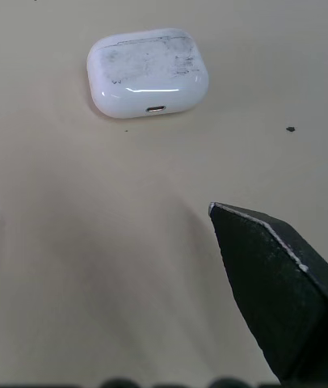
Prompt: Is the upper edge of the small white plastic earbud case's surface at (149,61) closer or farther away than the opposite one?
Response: Farther away.

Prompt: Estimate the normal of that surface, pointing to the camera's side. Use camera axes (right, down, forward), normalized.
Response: x=0.16, y=-0.40, z=-0.90

